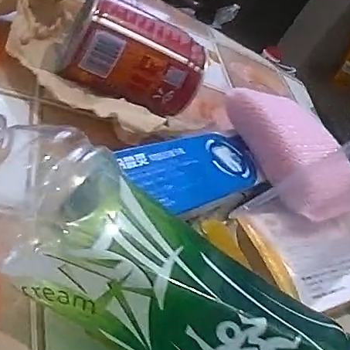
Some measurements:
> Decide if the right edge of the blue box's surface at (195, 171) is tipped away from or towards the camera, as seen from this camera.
away from the camera
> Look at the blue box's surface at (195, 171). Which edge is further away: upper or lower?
the upper edge
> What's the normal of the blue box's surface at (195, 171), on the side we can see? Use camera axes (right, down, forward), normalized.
[0.50, -0.65, -0.57]
